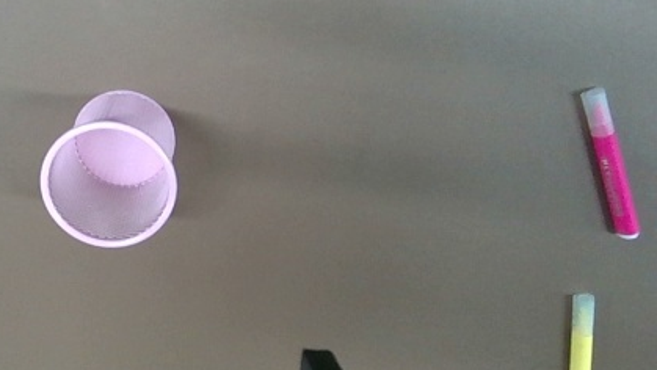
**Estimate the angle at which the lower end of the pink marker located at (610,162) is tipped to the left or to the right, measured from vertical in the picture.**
To the right by 14 degrees

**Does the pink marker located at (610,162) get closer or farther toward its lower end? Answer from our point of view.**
Farther

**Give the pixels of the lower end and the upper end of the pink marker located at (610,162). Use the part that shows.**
(630,239) and (591,88)

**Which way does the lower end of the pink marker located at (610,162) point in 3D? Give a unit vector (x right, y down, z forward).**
x=0.33, y=0.85, z=0.41

